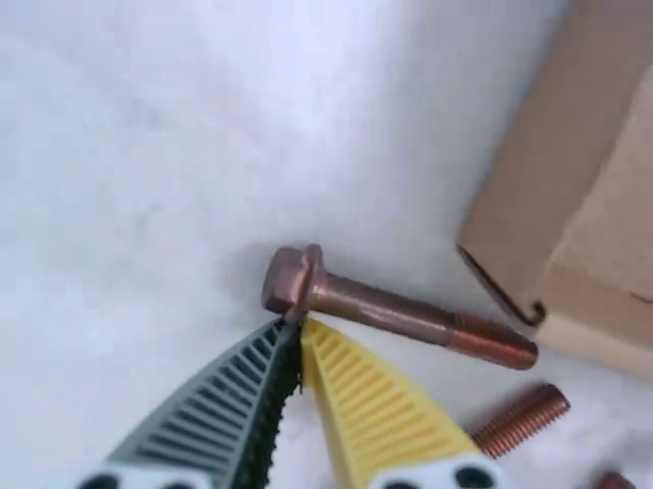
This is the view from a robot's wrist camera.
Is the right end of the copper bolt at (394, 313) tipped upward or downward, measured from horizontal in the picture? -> Down
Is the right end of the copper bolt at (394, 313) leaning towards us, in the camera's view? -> No
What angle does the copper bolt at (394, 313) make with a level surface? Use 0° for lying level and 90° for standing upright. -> 7°
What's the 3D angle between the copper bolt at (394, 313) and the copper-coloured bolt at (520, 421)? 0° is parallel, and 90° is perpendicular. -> 63°
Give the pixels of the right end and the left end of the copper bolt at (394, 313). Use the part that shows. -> (537, 355) and (266, 275)
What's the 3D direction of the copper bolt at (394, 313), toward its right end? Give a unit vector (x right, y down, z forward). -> (0.92, 0.30, 0.25)
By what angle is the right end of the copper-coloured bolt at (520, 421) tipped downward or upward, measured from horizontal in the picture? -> Up by 37°
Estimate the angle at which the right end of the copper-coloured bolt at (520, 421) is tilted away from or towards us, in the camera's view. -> Towards by 3°
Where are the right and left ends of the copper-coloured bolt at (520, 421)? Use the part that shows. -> (560, 391) and (482, 450)
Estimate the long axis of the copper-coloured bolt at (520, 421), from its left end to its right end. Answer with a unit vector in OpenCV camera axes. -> (0.74, -0.66, -0.13)
